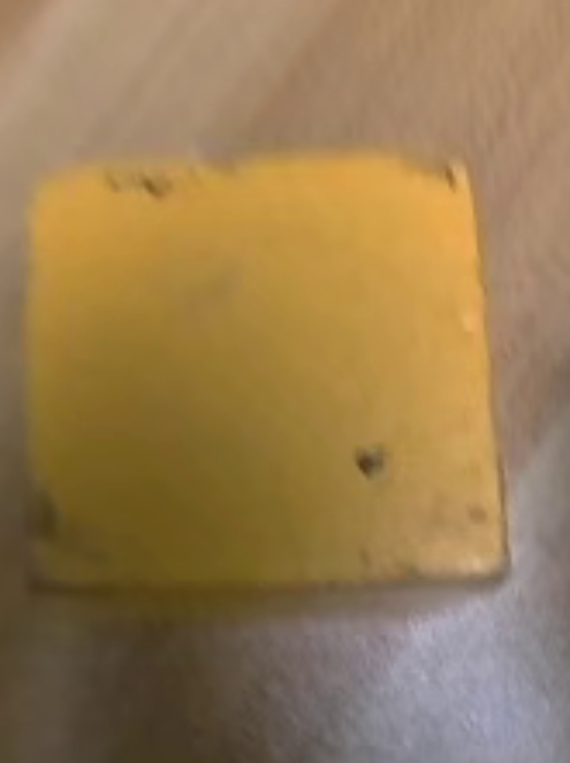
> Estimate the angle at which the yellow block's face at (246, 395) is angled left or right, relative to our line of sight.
0°.
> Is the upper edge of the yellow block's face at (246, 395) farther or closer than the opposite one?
Farther.
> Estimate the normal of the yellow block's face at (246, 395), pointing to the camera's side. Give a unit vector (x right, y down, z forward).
[0.03, -0.25, -0.97]
